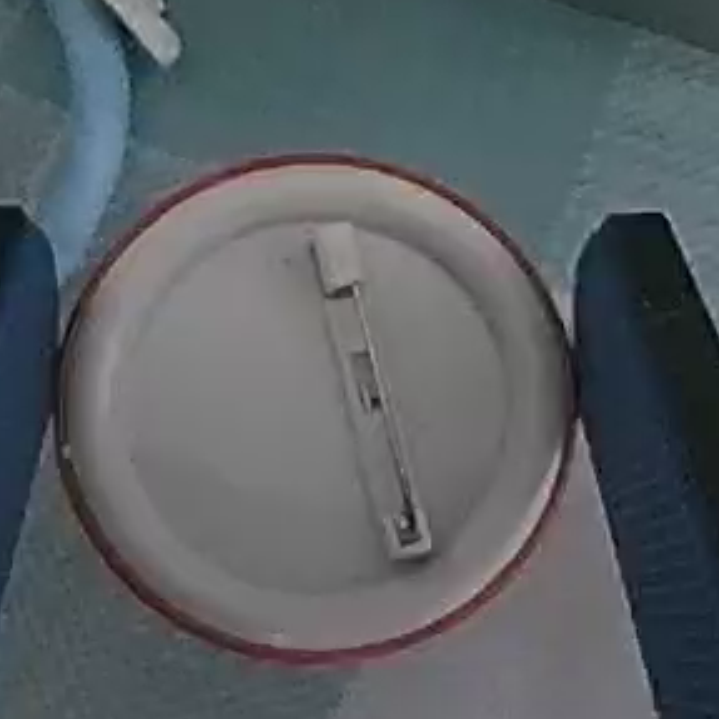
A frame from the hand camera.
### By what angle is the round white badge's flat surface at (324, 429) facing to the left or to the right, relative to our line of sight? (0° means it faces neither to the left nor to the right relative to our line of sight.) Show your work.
Normal (right, down, forward): [0.05, -0.12, -0.99]
Result: Right by 2 deg.

